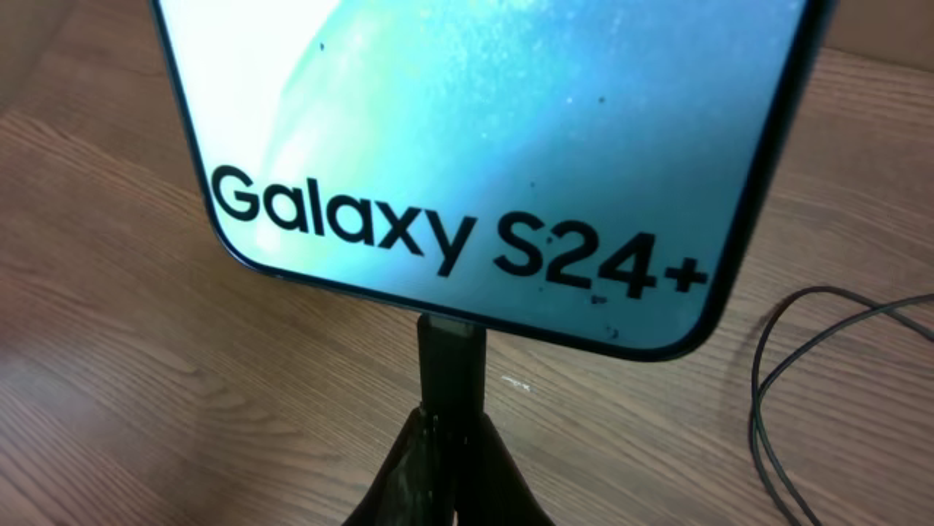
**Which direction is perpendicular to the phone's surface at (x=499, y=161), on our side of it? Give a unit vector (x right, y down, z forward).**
x=-0.27, y=0.43, z=-0.86

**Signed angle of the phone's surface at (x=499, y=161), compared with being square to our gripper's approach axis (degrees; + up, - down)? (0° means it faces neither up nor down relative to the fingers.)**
-2

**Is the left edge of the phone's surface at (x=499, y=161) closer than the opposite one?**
No

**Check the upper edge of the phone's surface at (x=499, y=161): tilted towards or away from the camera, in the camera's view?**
Towards

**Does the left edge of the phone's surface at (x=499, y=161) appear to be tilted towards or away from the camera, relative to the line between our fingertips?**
Away

